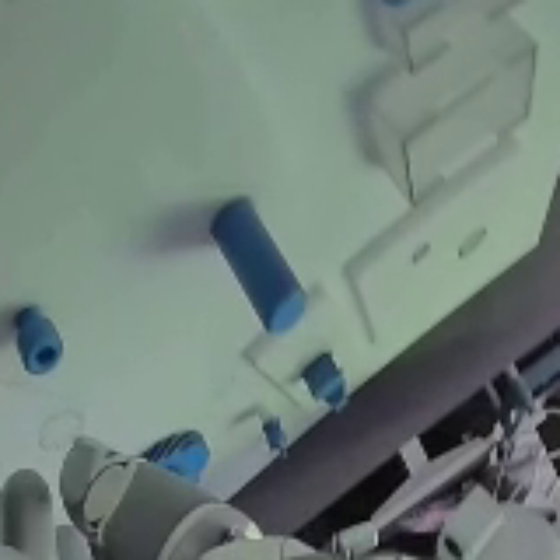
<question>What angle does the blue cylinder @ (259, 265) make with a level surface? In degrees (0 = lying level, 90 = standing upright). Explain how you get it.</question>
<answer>Ends: upper (222, 207); lower (293, 324)
Axis, lower to upper (right, down, forward): x=-0.51, y=-0.71, z=0.48
Up: x=0.52, y=0.71, z=-0.47
Result: 89°</answer>
